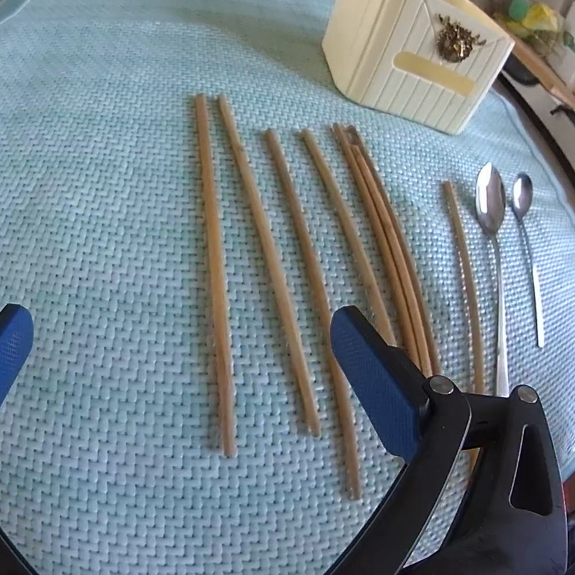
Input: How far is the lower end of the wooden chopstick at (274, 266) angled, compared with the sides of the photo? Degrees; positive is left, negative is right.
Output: -16
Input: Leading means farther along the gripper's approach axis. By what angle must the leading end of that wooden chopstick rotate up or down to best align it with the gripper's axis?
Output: Turn it down by 38°
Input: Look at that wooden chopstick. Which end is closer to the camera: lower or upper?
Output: The lower end
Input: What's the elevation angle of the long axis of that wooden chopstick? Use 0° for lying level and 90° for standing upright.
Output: 0°
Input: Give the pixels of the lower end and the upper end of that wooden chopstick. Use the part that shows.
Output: (316, 436) and (219, 96)
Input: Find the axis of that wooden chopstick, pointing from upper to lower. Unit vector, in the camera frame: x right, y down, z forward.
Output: [0.27, 0.90, -0.34]
